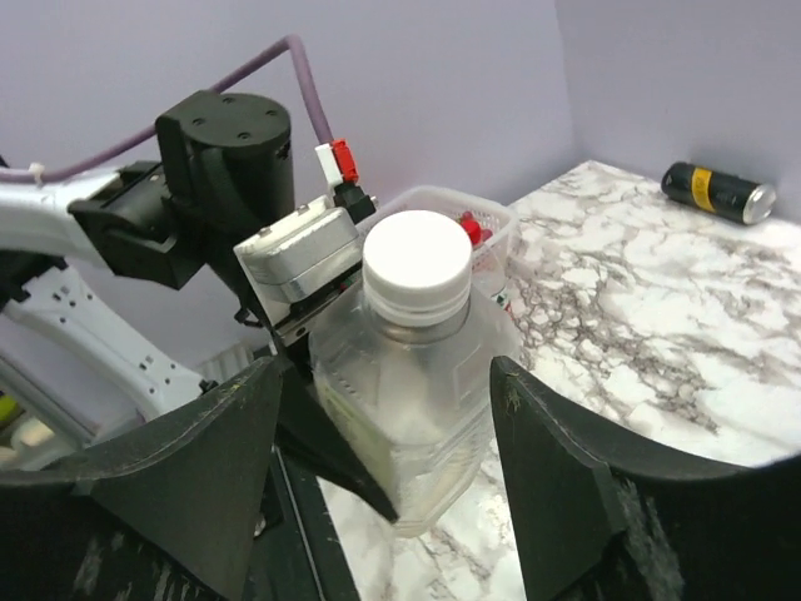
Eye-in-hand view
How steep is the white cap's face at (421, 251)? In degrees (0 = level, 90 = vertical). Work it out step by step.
Normal (right, down, forward): [-0.04, -0.65, -0.76]
Up: [-0.33, -0.74, -0.58]
Result: 20°
